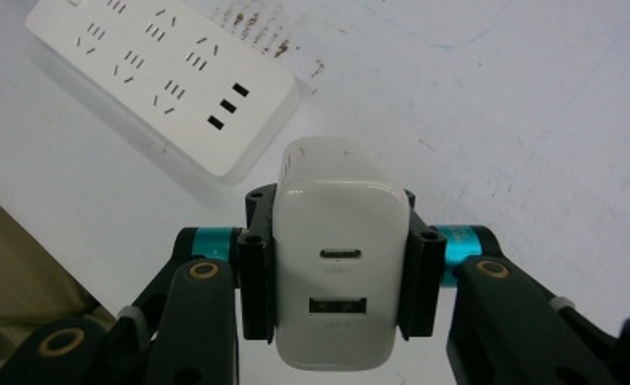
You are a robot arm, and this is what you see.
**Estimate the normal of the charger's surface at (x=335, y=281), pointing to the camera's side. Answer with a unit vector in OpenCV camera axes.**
[0.06, 0.31, -0.95]

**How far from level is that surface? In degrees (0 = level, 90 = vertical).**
27°

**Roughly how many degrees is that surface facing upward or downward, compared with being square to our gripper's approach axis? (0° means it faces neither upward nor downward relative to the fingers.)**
0°

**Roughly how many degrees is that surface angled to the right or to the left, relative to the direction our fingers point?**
1° left

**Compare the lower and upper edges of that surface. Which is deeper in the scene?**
lower

